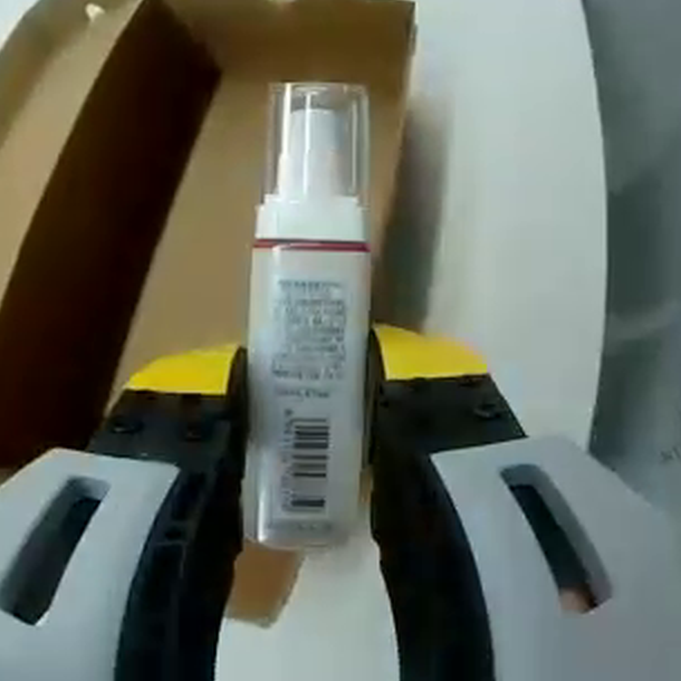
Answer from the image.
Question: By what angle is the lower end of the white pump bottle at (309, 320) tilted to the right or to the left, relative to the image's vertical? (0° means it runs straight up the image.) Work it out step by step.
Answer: Ends: lower (301, 551); upper (314, 82)
Result: left by 2°

